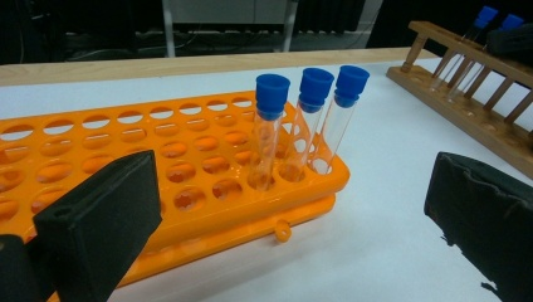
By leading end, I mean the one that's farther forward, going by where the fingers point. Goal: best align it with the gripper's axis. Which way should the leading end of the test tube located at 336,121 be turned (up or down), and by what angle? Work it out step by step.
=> Ends: lower 316,172; upper 358,67
Axis, upper to lower (right, down, forward): x=-0.16, y=0.73, z=0.66
Fingers: x=0.00, y=-0.30, z=0.95
Result: Turn it up by 66°
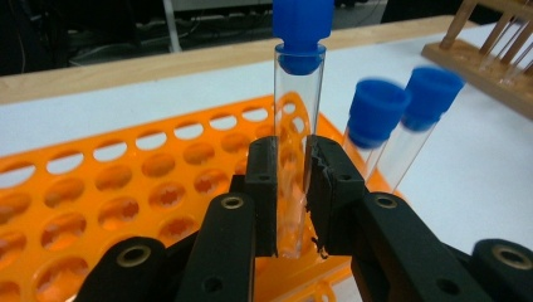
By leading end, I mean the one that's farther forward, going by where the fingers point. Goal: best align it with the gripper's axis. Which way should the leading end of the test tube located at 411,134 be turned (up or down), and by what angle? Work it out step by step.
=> Ends: lower 379,189; upper 447,71
Axis, upper to lower (right, down, forward): x=-0.02, y=0.68, z=0.74
Fingers: x=0.00, y=-0.30, z=0.95
Result: Turn it up by 60°
